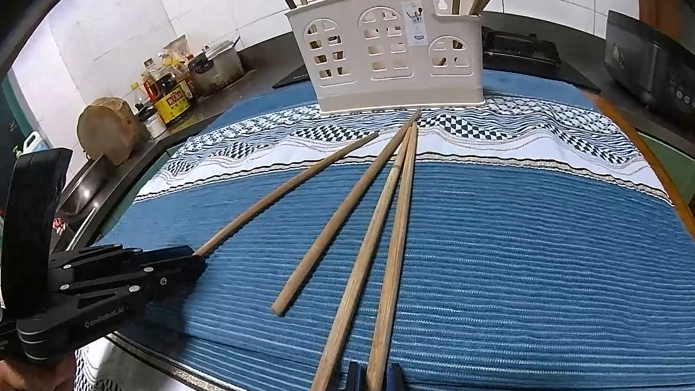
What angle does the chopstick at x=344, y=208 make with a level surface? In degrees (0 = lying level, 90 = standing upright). 2°
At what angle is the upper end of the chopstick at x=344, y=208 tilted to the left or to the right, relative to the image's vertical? to the right by 36°
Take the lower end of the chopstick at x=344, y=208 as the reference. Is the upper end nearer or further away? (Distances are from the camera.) further away
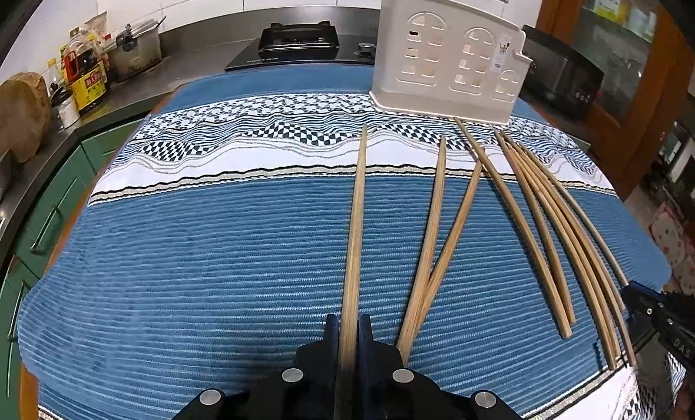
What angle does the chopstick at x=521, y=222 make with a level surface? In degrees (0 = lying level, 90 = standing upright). 0°
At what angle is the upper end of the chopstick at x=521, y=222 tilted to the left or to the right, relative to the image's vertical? to the left by 27°
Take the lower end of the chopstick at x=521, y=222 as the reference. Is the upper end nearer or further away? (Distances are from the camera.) further away
